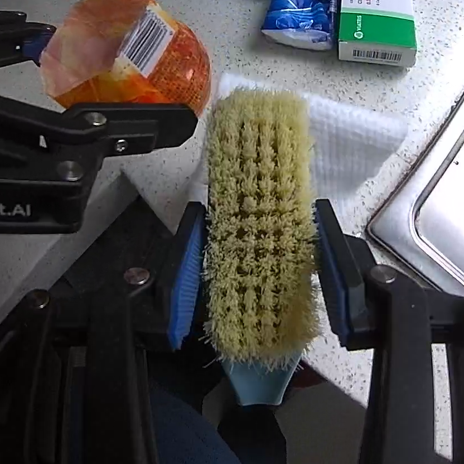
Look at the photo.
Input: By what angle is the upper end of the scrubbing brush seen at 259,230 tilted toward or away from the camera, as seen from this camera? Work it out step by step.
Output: Ends: upper 256,89; lower 264,369
Axis, lower to upper (right, down, forward): x=-0.01, y=-1.00, z=0.01
Result: 1 deg away from the camera
